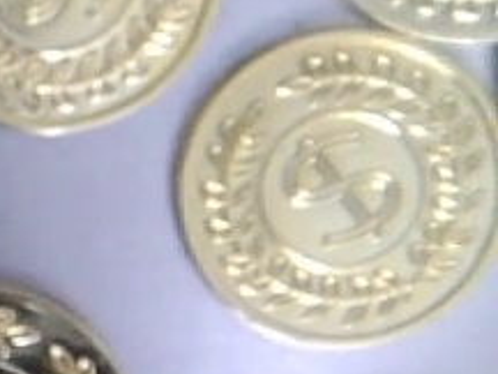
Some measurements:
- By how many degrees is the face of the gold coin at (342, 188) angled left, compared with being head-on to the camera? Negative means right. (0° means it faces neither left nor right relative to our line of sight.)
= -23
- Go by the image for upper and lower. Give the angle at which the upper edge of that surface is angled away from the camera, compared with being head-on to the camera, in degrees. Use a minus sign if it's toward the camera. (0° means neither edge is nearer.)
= -8
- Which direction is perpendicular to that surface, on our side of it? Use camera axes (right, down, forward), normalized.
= [0.33, 0.13, -0.94]
